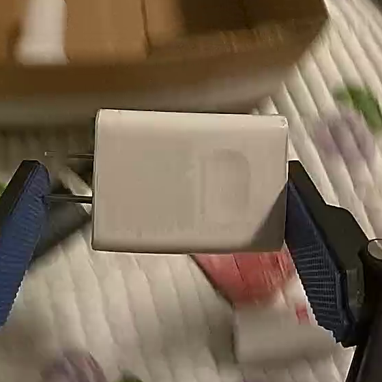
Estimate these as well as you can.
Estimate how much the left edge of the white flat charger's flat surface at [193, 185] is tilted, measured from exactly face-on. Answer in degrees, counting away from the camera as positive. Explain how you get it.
Normal (right, down, forward): [0.12, 0.07, -0.99]
Result: -7
